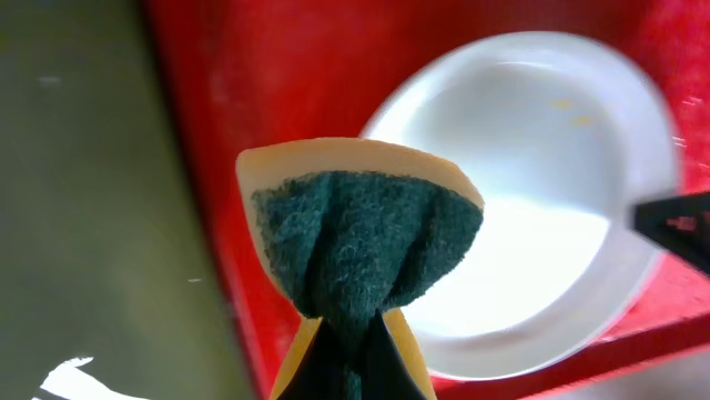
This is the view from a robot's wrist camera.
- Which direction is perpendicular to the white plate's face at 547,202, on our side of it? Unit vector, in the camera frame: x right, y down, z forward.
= (0.16, 0.27, -0.95)
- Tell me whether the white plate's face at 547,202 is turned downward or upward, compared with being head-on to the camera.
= downward
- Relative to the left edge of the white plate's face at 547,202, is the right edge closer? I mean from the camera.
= no
